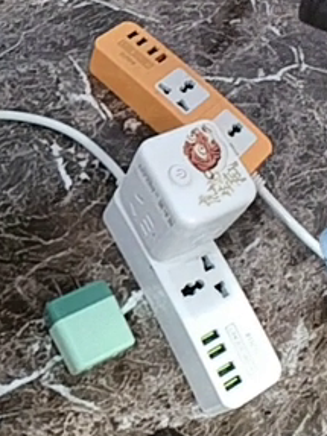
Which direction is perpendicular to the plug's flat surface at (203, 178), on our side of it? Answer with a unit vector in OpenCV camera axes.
(0.30, -0.42, -0.85)
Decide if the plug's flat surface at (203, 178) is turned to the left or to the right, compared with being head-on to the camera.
right
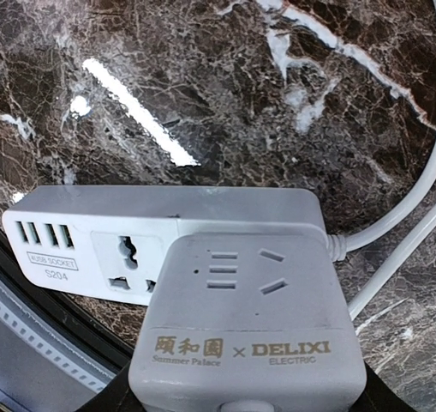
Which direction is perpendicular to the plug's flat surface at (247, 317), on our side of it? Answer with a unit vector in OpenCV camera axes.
(-0.05, -0.87, -0.49)
